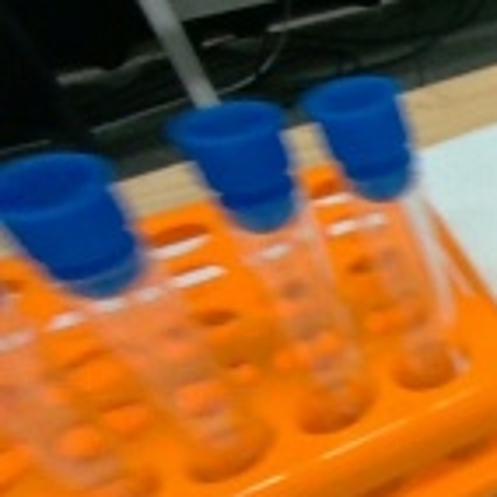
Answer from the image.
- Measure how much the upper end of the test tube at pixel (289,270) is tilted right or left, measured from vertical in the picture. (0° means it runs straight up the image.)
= left by 23 degrees
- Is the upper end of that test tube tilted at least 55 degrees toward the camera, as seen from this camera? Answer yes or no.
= no
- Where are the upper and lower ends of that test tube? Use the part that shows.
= (219,104) and (354,423)
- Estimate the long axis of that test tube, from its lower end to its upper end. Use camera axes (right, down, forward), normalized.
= x=-0.28, y=-0.75, z=-0.60
